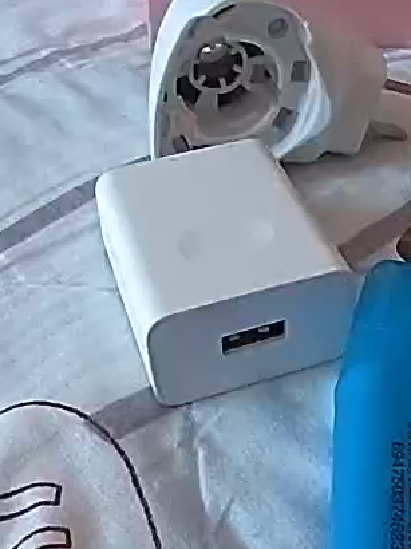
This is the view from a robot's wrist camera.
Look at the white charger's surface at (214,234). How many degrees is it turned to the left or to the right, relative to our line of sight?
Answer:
8 deg left
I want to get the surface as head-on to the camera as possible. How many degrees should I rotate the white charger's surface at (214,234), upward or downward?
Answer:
Turn it 51 deg down
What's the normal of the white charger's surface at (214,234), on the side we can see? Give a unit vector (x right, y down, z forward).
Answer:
x=-0.10, y=-0.75, z=-0.66
